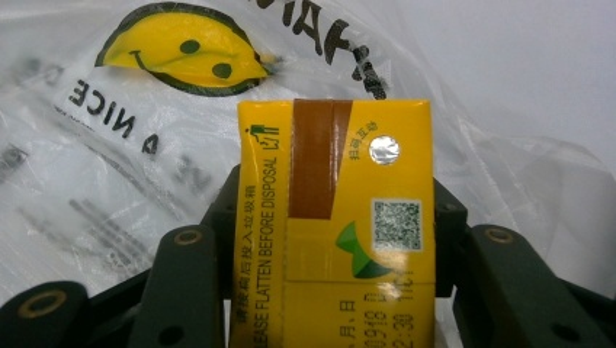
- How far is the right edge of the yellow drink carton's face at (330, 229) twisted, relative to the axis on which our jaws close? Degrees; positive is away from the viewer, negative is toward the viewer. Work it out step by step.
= Normal (right, down, forward): x=-0.04, y=-0.14, z=-0.99
Line between the fingertips: x=1.00, y=0.01, z=0.01
Result: -3
